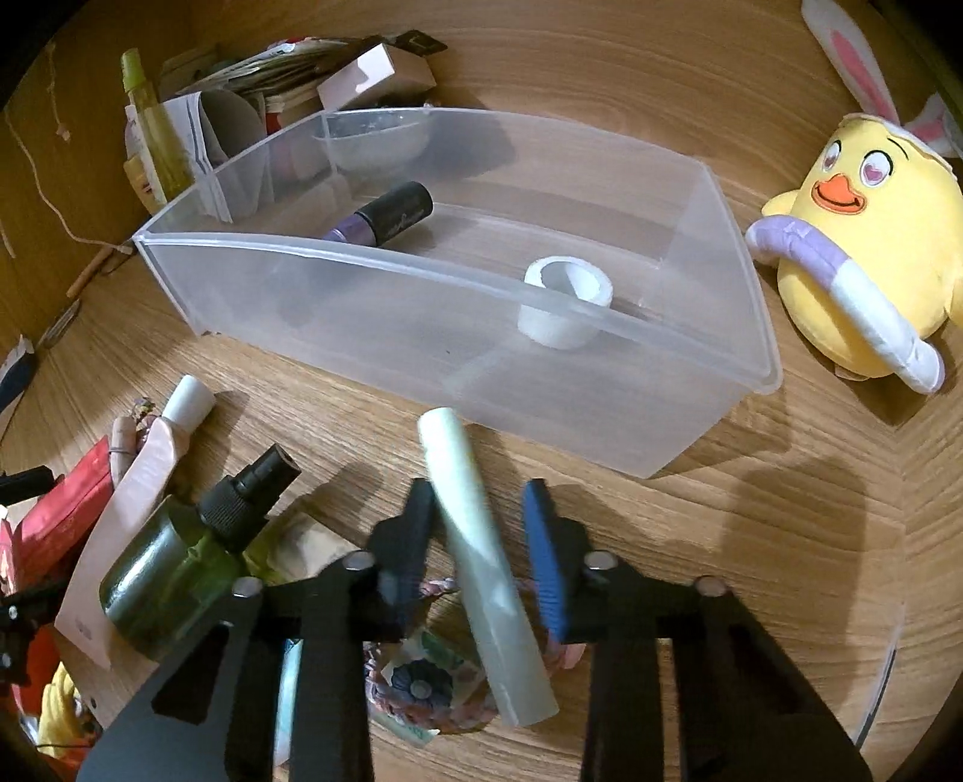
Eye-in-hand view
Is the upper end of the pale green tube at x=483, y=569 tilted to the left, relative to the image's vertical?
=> Yes
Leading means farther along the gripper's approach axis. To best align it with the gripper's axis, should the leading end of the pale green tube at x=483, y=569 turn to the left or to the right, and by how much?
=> Turn it 21° right
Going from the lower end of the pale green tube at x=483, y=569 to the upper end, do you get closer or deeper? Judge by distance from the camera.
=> Deeper
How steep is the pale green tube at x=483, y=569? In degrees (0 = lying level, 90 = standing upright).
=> 5°
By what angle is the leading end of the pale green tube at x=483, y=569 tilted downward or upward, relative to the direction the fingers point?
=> 37° up
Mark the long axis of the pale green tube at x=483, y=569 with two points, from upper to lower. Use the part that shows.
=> x=434, y=409 and x=536, y=723
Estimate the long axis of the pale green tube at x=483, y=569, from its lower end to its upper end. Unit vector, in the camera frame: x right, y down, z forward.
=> (-0.30, -0.75, 0.60)
